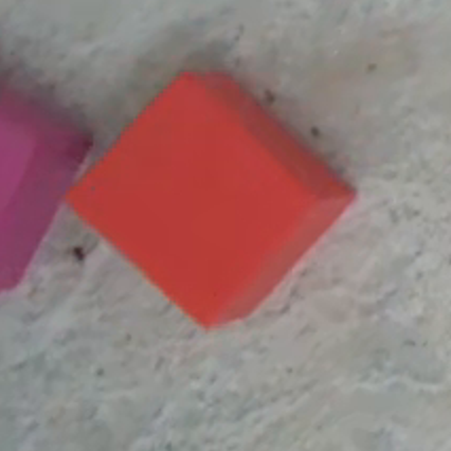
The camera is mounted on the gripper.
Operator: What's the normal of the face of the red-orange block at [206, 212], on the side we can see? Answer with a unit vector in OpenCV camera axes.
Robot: [-0.44, 0.08, -0.89]
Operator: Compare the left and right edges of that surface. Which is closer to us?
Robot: right
